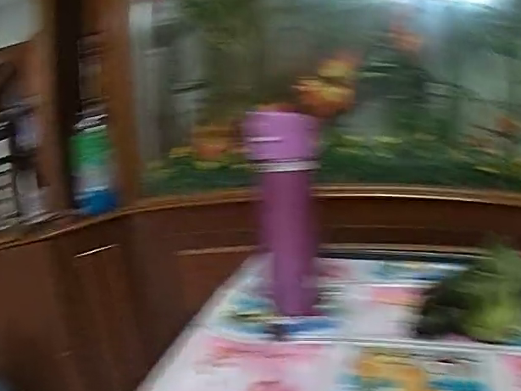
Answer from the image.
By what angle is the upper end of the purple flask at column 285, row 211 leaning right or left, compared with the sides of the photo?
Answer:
Left by 5°.
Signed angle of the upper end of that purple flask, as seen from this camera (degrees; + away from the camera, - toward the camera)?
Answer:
-13
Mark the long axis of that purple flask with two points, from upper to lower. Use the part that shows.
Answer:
column 278, row 108 and column 295, row 316
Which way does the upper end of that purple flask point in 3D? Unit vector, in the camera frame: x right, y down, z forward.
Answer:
(-0.11, -0.98, -0.18)
